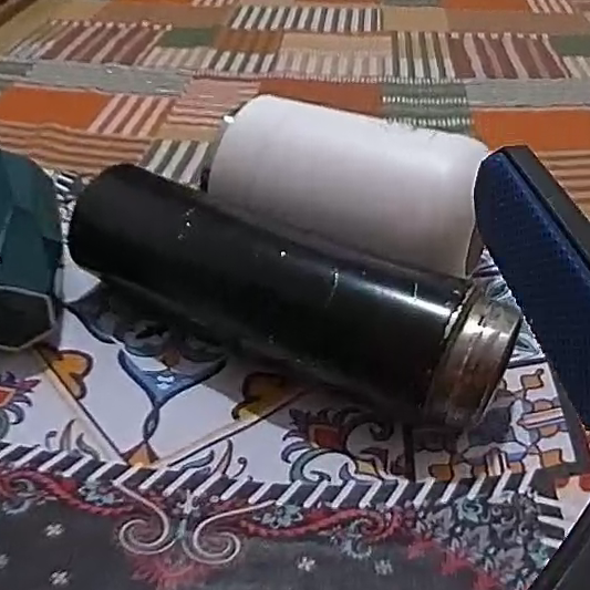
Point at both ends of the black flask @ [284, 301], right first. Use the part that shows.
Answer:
[499, 382] and [75, 200]
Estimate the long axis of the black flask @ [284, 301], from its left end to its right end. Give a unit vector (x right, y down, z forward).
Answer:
x=0.84, y=0.38, z=-0.38
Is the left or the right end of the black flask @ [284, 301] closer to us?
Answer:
right
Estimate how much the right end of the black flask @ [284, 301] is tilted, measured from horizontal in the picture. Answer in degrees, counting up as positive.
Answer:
-23
